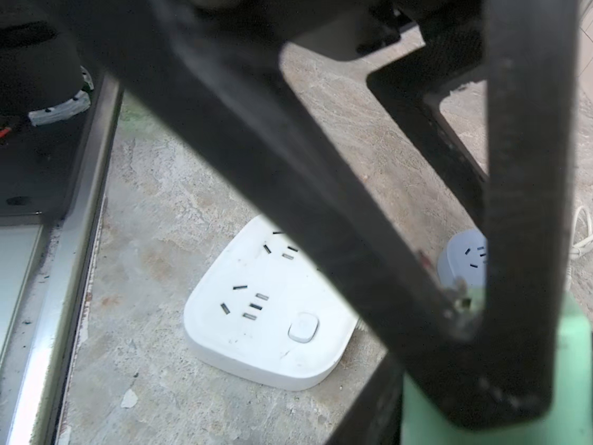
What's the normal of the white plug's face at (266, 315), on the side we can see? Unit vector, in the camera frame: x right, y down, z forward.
(0.09, -0.53, -0.85)
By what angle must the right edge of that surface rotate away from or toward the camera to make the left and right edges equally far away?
turn it toward the camera by 2 degrees
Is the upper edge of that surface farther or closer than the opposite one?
farther
